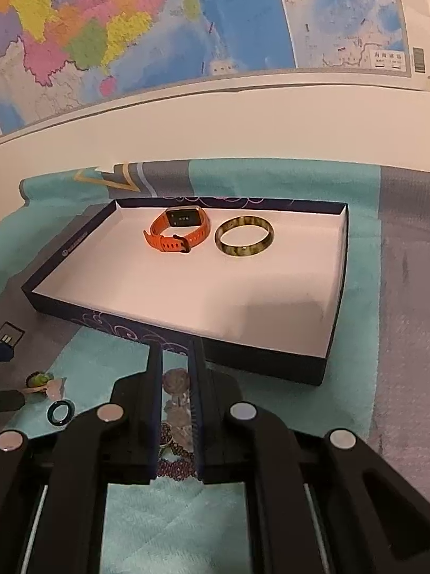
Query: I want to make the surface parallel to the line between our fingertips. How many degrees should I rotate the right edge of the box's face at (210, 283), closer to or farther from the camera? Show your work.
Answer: Normal (right, down, forward): (-0.18, -0.71, -0.68)
Line between the fingertips: (0.99, 0.00, 0.13)
Result: Turn it 15 degrees farther from the camera.
